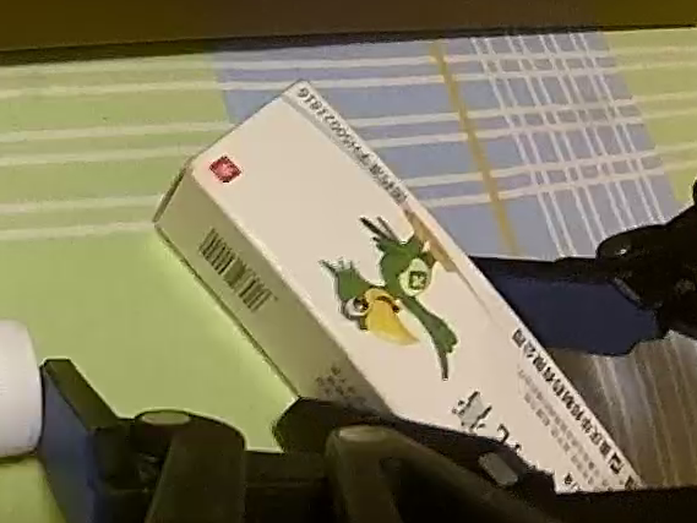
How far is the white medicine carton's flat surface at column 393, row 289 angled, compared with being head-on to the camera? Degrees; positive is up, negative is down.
26

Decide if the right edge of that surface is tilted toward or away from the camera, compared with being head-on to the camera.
away from the camera

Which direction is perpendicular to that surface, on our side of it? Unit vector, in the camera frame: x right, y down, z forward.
(0.42, -0.41, -0.81)

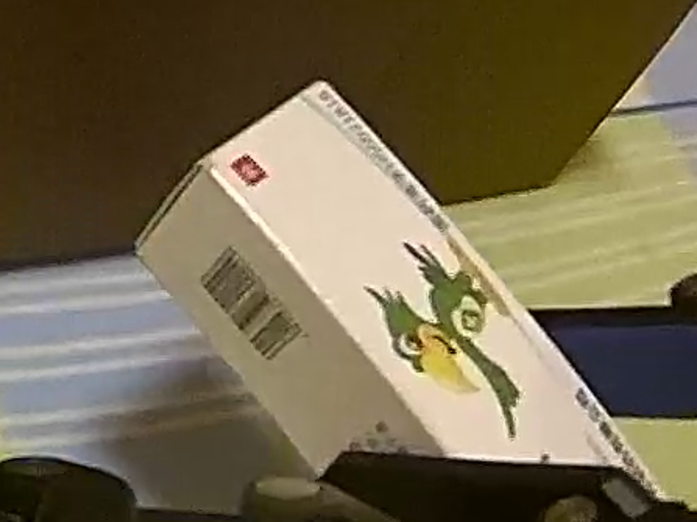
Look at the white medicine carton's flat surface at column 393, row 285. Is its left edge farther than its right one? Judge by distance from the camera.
no

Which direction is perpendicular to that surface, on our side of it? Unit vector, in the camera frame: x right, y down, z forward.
(0.54, -0.52, -0.66)

